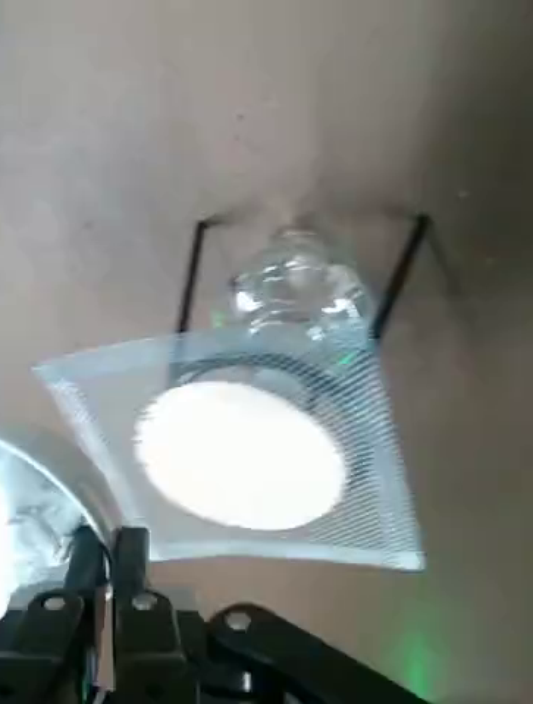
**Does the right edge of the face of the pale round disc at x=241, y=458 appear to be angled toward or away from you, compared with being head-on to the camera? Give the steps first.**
Normal (right, down, forward): (-0.18, 0.58, -0.80)
Result: toward

